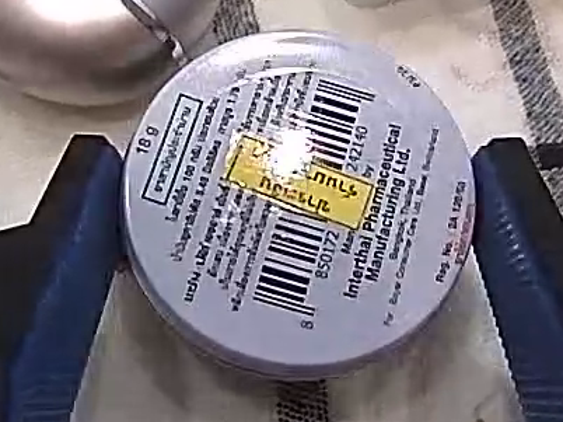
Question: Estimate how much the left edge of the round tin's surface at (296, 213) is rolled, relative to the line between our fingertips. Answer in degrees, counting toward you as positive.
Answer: 5

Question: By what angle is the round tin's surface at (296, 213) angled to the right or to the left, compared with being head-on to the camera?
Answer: right by 6°

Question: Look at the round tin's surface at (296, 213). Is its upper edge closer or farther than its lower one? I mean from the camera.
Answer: farther

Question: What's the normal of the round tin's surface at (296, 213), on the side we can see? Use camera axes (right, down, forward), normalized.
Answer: [0.08, -0.21, -0.97]

